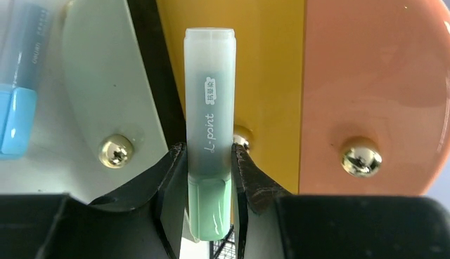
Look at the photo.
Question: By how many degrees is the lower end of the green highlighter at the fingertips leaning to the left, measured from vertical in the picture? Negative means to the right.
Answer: 0

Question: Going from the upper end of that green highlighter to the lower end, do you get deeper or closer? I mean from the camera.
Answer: deeper

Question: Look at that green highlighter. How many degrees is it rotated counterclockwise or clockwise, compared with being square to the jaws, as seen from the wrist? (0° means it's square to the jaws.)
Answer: CW by 1 degree

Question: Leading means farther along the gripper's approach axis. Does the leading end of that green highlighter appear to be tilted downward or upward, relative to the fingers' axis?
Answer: up

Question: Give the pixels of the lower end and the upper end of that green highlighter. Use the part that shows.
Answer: [210, 240] and [209, 28]

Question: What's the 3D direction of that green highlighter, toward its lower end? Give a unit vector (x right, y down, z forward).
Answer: (-0.02, 0.90, 0.44)

